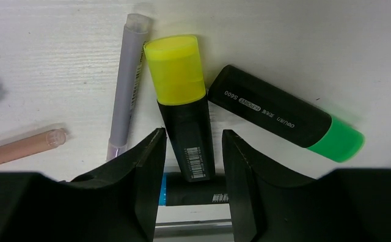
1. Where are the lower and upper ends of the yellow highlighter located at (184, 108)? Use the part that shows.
(200, 181) and (168, 36)
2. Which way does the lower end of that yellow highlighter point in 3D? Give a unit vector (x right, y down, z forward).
x=0.15, y=0.76, z=0.63
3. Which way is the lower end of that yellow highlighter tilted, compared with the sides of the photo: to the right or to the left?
right
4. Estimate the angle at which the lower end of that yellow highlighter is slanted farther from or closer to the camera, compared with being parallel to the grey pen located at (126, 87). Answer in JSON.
{"direction": "none", "degrees": 0}
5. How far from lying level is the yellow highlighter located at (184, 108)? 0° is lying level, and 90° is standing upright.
0°
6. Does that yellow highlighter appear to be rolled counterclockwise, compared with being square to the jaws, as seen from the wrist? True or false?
true
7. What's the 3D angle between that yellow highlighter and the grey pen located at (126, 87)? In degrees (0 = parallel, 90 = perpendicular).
25°
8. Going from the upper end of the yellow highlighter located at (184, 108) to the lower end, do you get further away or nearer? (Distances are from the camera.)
further away
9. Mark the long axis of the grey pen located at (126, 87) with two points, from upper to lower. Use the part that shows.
(137, 14) and (115, 161)
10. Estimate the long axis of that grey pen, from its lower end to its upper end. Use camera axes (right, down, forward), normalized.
x=0.28, y=-0.74, z=-0.62
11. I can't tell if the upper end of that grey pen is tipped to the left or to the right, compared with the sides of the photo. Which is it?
right
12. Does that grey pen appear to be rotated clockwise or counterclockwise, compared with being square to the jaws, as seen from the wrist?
CW
